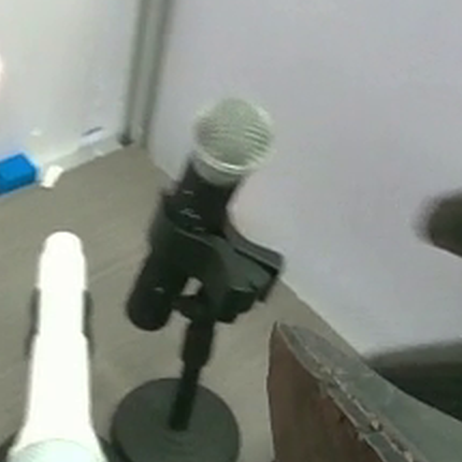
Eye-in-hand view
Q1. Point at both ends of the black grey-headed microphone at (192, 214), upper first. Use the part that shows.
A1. (247, 100) and (137, 326)

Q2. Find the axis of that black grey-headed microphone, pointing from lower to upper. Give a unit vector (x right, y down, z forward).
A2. [0.34, -0.63, -0.69]

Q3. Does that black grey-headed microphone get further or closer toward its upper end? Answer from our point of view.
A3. Closer

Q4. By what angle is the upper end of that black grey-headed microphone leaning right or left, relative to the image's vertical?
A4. Right by 26 degrees

